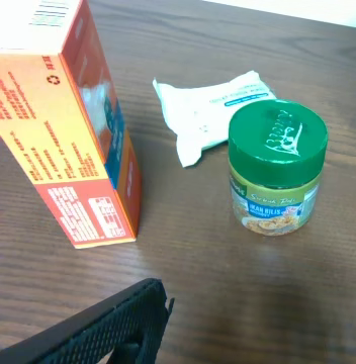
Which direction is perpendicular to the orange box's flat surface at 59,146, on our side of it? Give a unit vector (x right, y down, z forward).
x=0.02, y=0.73, z=-0.68
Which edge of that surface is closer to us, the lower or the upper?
Upper.
